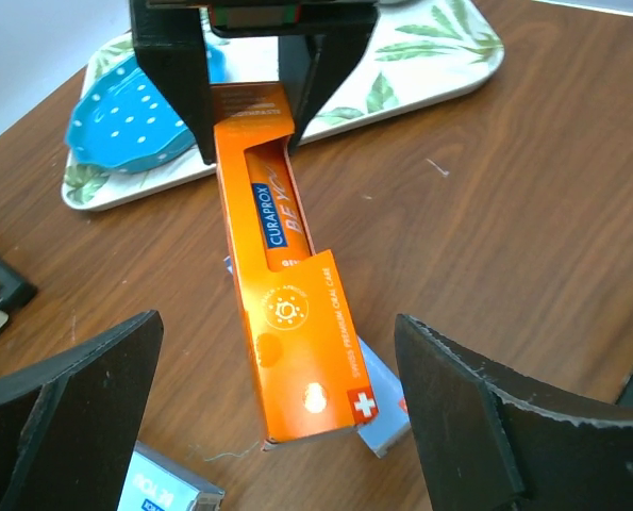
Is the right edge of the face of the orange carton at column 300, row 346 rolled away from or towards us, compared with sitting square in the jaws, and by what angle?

Away by 2 degrees

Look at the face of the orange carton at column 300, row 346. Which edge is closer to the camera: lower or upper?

Lower

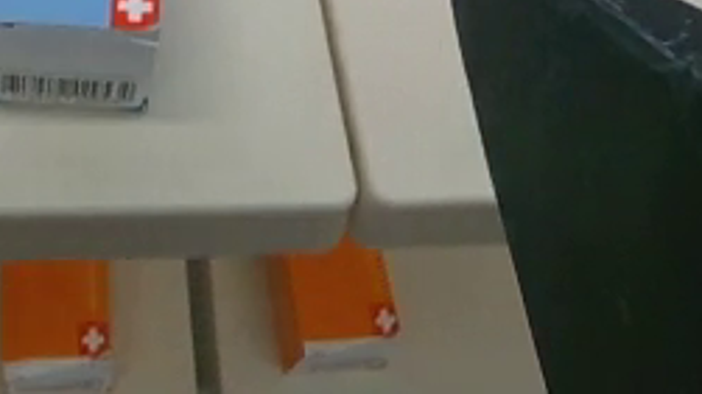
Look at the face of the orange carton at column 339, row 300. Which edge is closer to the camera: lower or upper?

Lower

